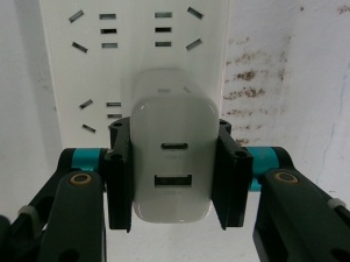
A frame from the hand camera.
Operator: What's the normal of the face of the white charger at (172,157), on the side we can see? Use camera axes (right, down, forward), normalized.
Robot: x=0.16, y=0.36, z=-0.92
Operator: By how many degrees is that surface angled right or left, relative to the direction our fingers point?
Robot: 2° right.
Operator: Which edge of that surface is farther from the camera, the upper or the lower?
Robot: Lower.
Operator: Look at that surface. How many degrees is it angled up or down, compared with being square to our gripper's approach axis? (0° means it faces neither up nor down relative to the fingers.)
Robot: 2° down.
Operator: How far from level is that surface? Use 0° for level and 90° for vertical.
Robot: 4°.
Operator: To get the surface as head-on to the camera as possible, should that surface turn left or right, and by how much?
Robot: Turn it 10° left.
